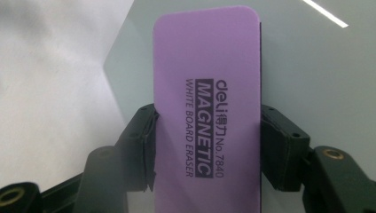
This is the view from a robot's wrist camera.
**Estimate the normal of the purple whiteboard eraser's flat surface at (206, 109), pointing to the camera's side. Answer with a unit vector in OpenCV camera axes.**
[-0.24, 0.01, -0.97]

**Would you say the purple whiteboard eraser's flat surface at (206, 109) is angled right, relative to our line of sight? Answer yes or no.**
No

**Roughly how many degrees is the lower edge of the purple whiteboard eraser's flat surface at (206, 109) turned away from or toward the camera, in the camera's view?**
1 degree away

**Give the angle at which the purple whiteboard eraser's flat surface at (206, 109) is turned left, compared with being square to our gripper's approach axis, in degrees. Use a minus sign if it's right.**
15

